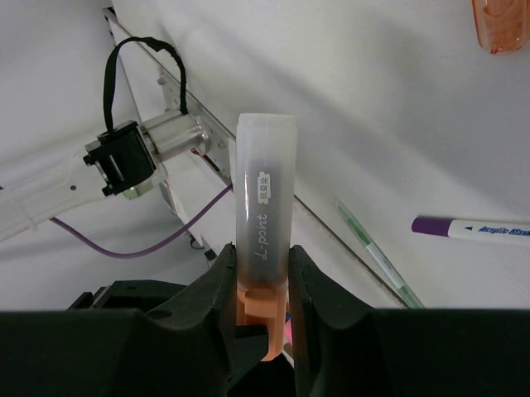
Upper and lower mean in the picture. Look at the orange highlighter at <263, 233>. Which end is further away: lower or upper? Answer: the lower end
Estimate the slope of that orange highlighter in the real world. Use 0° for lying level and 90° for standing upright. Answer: 23°
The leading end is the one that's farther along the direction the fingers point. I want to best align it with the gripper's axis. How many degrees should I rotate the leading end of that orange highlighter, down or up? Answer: turn it down by 56°
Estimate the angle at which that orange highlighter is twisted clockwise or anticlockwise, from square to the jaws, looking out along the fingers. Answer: clockwise by 2°
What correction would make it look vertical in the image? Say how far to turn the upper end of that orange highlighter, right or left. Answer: turn it left by 1°
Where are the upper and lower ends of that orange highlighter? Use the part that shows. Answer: <266, 114> and <259, 360>
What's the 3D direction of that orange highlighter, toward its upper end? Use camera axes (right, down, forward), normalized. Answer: [0.03, -0.97, -0.24]
